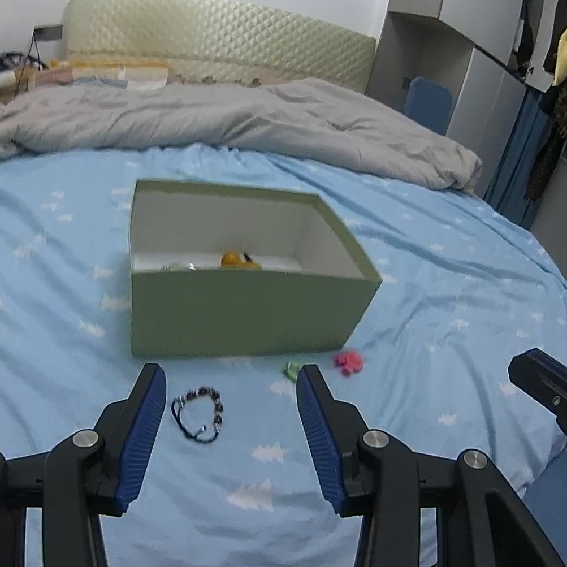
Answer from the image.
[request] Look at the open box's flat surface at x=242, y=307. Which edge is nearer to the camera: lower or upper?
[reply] the upper edge
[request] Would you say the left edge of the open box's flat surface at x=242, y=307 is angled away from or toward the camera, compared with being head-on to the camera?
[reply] toward the camera
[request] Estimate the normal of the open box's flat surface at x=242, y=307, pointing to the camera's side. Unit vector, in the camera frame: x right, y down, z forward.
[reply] x=0.31, y=0.62, z=-0.73
